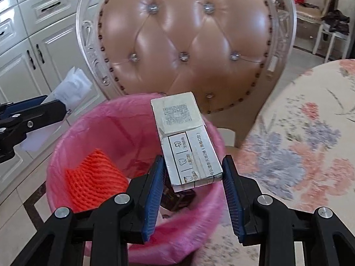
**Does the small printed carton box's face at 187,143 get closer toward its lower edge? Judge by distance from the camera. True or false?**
true

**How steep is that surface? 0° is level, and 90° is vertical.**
12°

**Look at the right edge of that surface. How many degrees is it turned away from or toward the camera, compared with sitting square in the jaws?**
2° toward the camera

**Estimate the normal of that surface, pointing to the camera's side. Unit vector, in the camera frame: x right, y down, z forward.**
x=-0.09, y=-0.48, z=-0.87

